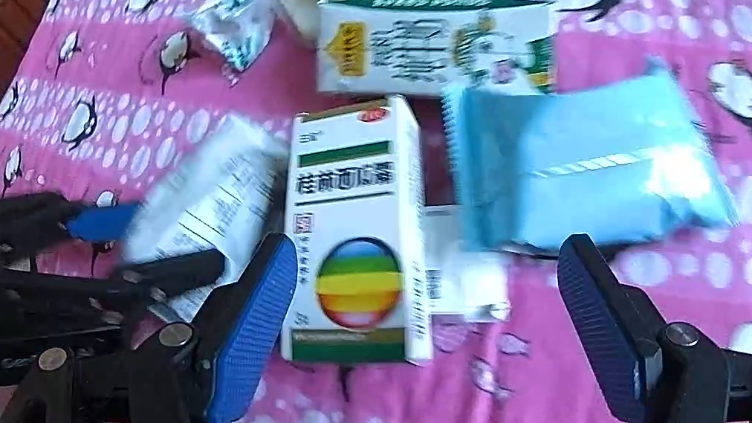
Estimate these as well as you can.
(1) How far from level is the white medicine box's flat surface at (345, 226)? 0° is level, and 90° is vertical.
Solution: 5°
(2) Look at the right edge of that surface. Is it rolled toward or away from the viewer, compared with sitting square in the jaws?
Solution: toward
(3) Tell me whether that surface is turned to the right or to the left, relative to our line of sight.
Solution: left
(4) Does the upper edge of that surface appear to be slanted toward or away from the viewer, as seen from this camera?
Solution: away
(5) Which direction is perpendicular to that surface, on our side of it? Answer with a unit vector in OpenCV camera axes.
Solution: (-0.37, -0.34, -0.86)
